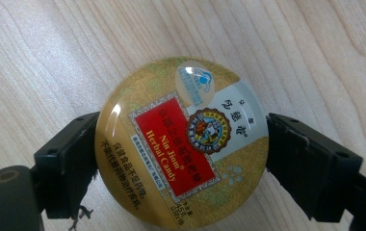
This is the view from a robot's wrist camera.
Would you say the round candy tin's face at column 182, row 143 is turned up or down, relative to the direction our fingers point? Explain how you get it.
Normal (right, down, forward): x=0.16, y=0.07, z=-0.98
Fingers: x=-0.10, y=-0.31, z=0.95
Result: Up

